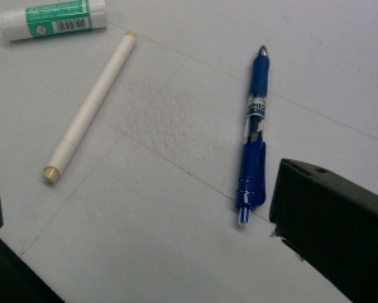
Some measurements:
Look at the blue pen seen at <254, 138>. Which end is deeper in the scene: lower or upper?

Upper.

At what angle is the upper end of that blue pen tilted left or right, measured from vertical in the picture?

4° right.

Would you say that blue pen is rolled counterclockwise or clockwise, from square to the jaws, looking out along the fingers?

Clockwise.

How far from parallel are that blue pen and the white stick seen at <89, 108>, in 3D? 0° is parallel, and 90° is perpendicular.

8°.

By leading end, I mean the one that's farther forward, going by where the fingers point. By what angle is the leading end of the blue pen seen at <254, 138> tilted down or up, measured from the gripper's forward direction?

48° up.

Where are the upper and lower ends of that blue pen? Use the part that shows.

<261, 46> and <248, 227>

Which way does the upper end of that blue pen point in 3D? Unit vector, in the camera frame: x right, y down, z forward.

(0.15, -0.87, 0.46)

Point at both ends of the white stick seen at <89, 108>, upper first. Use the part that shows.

<133, 31> and <47, 180>

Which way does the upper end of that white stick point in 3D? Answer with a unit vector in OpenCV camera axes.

(0.29, -0.82, 0.49)

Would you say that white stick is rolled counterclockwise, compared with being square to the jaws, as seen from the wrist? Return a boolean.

False

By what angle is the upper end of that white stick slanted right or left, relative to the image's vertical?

30° right.

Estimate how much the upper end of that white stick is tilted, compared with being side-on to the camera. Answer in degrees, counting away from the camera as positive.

32

